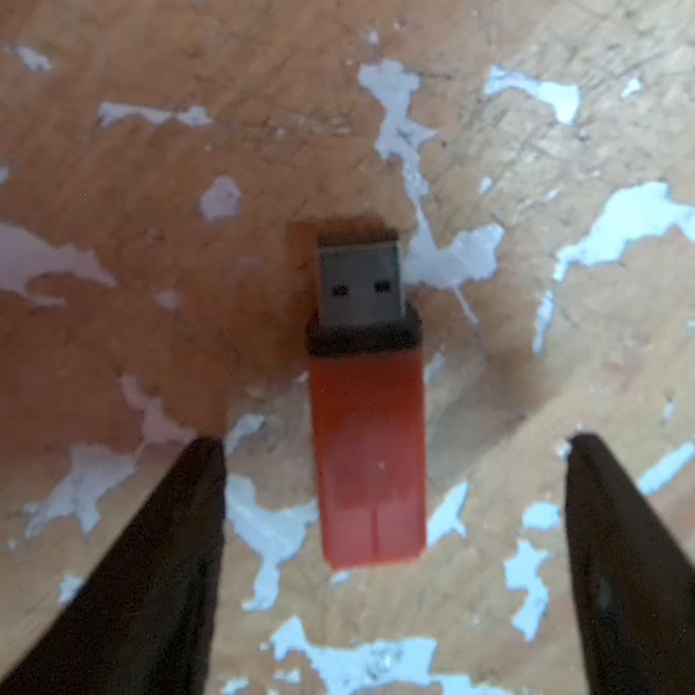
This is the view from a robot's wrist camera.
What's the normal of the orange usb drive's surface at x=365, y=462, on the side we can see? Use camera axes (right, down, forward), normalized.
[0.07, 0.55, -0.83]
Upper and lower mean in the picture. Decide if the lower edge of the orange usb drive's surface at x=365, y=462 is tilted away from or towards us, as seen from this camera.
away
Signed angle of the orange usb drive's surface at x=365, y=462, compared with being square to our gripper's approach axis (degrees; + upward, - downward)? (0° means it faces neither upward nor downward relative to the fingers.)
12
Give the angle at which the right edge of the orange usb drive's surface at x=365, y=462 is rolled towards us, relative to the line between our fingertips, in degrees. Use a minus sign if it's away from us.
-8
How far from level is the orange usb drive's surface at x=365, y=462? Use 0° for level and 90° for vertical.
2 degrees
